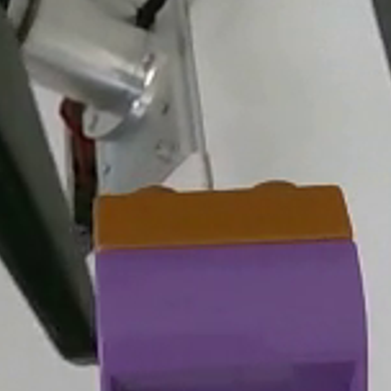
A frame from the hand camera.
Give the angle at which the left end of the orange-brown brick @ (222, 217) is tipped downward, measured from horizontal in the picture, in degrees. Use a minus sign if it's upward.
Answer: 3
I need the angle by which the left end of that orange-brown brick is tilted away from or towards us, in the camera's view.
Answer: towards by 5 deg
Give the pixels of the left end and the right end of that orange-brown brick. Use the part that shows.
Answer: (92, 223) and (350, 211)
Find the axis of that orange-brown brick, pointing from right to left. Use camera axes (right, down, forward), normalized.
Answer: [-1.00, 0.05, -0.07]
